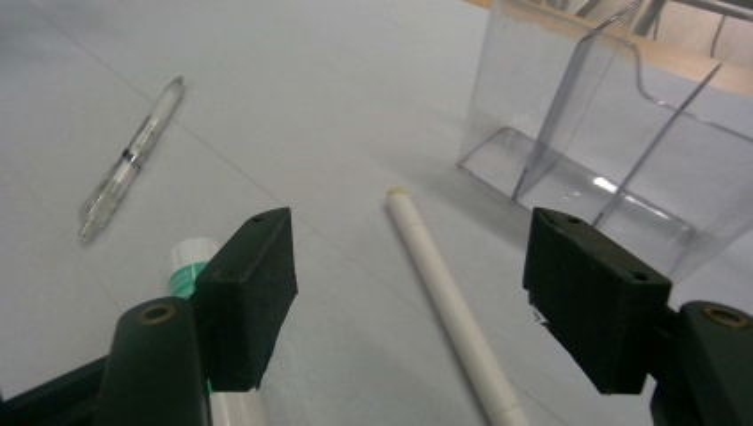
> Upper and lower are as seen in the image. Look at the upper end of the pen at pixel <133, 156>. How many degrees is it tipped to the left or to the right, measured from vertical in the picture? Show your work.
Ends: upper <182, 77>; lower <79, 240>
Result: Right by 32°
